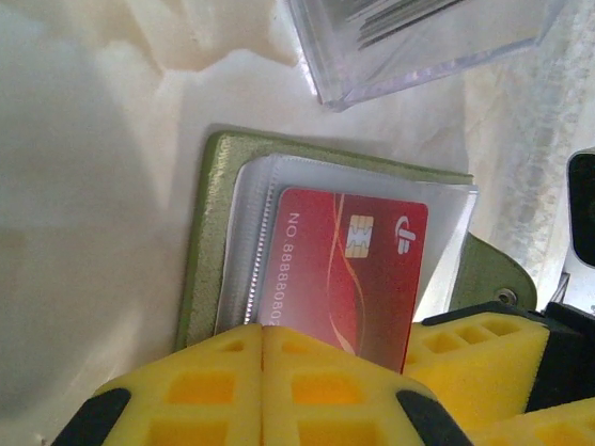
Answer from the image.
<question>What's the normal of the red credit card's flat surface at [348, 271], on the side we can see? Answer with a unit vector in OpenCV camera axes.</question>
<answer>x=0.64, y=0.21, z=-0.74</answer>
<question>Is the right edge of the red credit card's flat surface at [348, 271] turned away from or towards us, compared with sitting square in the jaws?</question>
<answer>away</answer>
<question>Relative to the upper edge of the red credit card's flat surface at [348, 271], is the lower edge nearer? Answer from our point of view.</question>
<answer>no</answer>
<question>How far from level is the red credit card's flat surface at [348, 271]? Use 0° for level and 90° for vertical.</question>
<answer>11 degrees</answer>
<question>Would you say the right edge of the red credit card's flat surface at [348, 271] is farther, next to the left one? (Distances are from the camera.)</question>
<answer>yes</answer>
